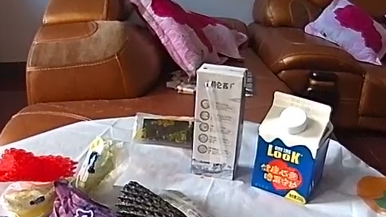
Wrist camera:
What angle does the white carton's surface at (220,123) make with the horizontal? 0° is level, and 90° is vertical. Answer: 90°.
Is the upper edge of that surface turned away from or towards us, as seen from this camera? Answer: Towards.
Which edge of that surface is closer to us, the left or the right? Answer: Right.
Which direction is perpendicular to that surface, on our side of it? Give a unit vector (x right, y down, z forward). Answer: x=-0.24, y=0.31, z=-0.92
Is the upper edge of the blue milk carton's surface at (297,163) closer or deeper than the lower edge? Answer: Closer.
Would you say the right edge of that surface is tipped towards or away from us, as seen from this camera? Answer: Towards.
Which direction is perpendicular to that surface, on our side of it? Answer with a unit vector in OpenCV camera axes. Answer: x=-0.51, y=0.25, z=-0.82
